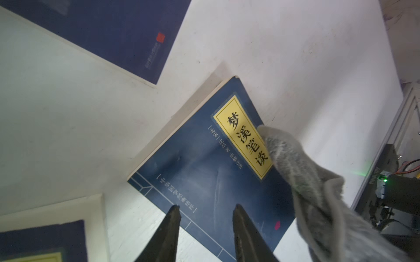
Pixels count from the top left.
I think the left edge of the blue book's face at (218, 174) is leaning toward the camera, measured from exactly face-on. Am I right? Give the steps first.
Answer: Normal (right, down, forward): x=0.38, y=0.10, z=-0.92
Result: yes
